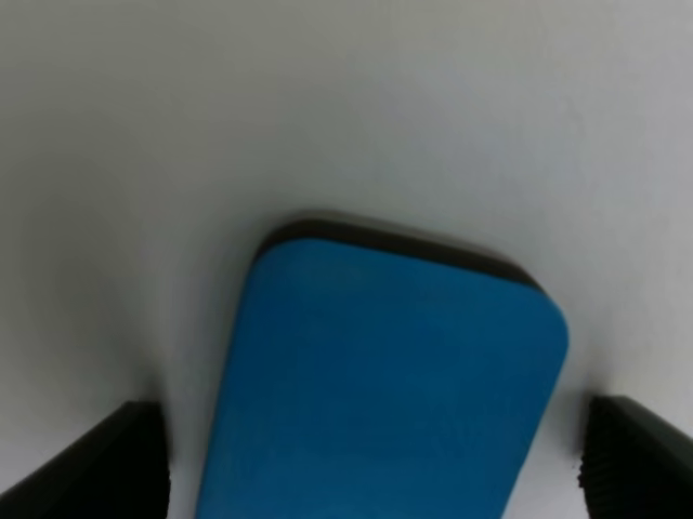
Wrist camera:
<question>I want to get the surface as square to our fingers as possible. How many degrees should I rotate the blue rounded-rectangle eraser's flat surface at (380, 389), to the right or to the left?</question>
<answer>Turn it 1° left.</answer>
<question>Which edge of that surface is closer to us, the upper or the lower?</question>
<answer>Upper.</answer>
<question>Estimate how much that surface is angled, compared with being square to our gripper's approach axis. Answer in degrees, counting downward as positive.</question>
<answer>-3</answer>
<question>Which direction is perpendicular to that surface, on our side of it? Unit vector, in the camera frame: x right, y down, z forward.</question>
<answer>(0.02, 0.33, -0.94)</answer>
